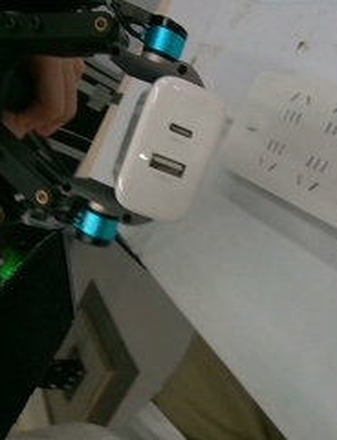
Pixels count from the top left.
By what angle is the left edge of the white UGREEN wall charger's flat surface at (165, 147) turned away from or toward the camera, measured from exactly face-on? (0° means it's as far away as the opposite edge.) 1° away
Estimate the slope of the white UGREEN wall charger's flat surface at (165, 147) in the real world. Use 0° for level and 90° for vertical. 59°
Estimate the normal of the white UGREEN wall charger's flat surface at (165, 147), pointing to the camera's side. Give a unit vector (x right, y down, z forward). x=-0.01, y=0.19, z=-0.98
